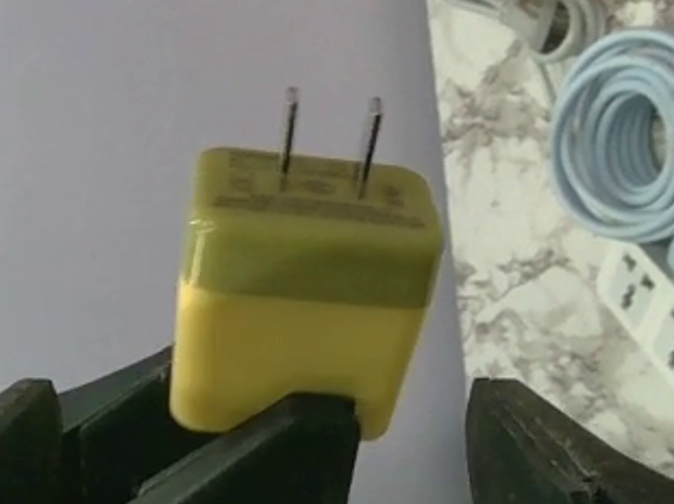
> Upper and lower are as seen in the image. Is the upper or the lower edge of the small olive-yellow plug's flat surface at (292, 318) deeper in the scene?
lower
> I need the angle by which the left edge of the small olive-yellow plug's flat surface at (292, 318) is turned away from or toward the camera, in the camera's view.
3° toward
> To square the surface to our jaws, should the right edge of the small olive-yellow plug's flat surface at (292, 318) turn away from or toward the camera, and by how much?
turn it 2° toward the camera
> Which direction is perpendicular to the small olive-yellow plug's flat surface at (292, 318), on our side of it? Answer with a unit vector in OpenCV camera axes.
x=0.08, y=0.54, z=-0.84
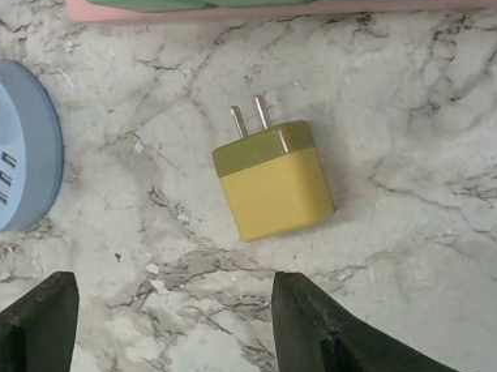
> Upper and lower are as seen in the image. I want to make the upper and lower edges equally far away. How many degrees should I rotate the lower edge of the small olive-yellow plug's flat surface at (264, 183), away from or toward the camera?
turn it 11° toward the camera
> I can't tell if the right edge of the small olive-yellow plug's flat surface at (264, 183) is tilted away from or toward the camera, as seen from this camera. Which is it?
toward
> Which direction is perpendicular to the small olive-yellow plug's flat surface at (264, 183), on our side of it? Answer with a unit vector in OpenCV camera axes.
x=-0.45, y=0.17, z=-0.88
